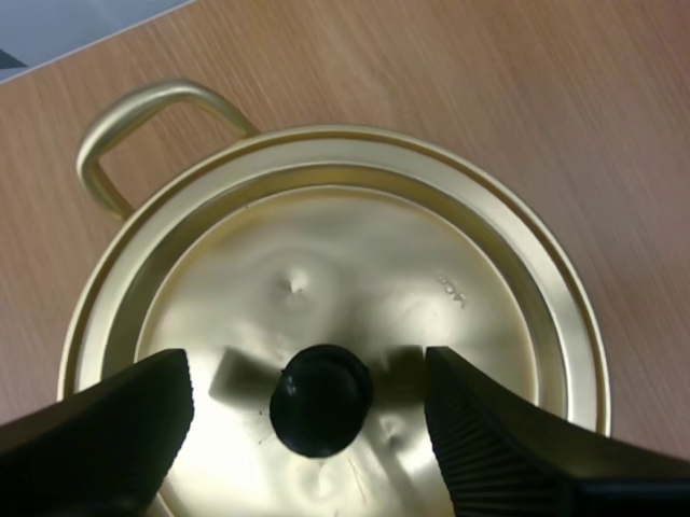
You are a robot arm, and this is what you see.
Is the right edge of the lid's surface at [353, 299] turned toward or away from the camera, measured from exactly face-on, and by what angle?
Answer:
1 degree toward the camera.
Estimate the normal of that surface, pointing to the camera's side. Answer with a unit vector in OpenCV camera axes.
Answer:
(-0.03, -0.08, -1.00)
